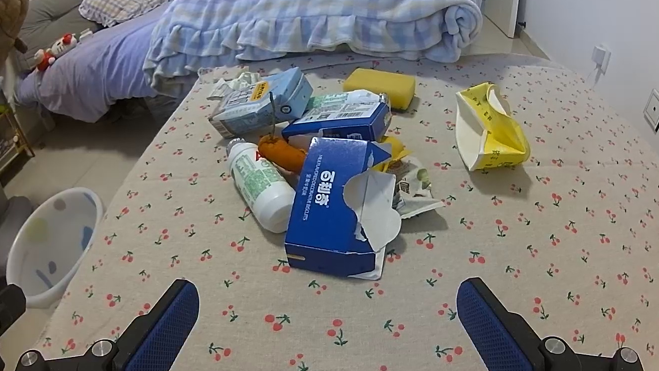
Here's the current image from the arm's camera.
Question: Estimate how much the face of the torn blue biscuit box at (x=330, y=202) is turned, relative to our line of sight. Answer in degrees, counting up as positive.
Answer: 21

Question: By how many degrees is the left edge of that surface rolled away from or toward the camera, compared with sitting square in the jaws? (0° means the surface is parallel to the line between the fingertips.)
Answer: Away by 12 degrees.

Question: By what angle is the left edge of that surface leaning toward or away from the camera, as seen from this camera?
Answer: Away by 13 degrees.

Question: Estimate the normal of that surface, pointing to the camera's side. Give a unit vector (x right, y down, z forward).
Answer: x=-0.21, y=-0.40, z=-0.89

